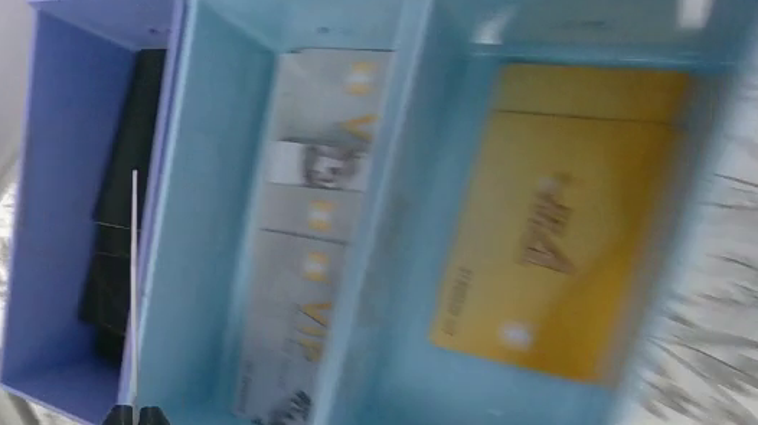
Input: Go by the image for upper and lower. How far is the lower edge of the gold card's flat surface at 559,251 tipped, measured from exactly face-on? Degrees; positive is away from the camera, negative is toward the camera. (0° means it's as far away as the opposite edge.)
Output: 0
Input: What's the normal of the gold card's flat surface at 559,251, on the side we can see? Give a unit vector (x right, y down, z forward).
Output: [-0.19, -0.07, -0.98]
